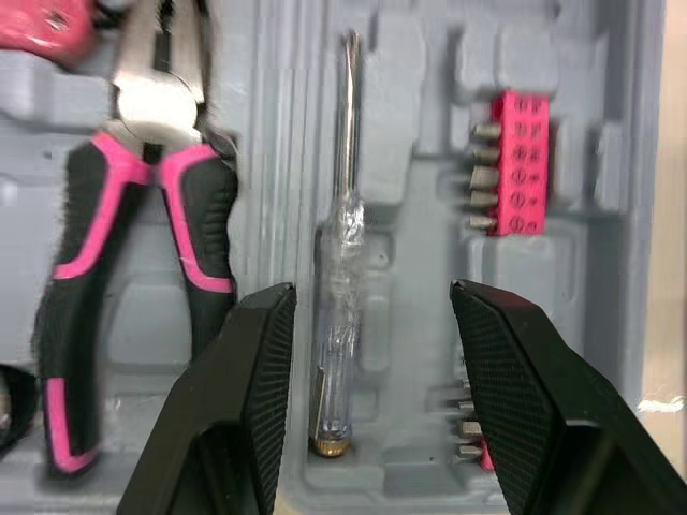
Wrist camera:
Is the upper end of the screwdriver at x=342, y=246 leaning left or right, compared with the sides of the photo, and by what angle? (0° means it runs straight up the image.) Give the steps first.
Ends: upper x=353, y=31; lower x=330, y=456
Result: right by 3 degrees
